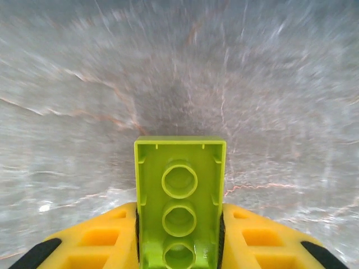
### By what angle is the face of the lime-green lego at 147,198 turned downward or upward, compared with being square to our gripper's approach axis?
Up by 19°

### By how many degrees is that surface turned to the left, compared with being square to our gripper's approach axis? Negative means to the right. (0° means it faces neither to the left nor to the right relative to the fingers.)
-2

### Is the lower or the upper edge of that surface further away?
Lower

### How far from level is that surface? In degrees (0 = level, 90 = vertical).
4°

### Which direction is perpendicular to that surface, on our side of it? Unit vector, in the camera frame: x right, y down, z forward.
[0.02, 0.11, -0.99]

